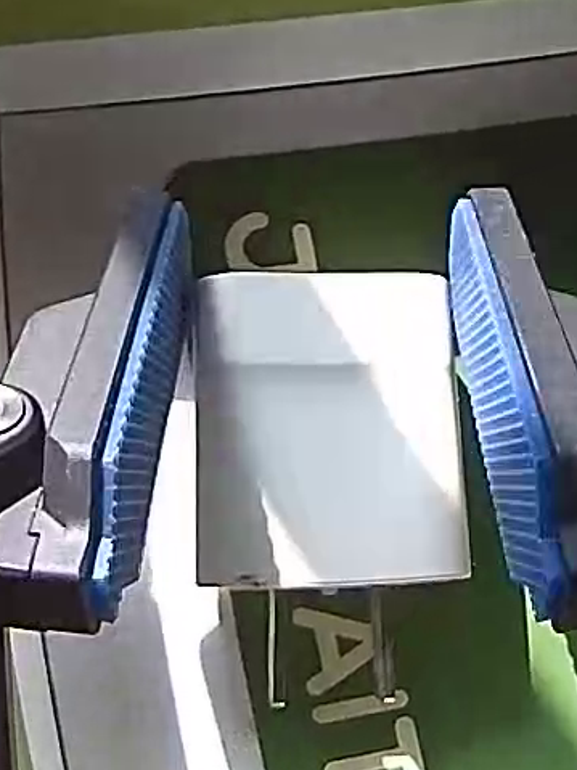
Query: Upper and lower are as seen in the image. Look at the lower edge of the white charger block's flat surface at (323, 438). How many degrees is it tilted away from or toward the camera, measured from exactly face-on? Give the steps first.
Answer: Normal (right, down, forward): [0.05, -0.17, -0.98]
Result: 7° toward the camera
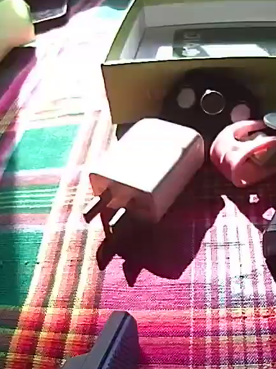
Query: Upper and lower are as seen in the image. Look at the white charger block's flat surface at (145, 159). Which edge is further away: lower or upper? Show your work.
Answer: Normal (right, down, forward): [-0.15, -0.70, -0.70]
Result: the upper edge
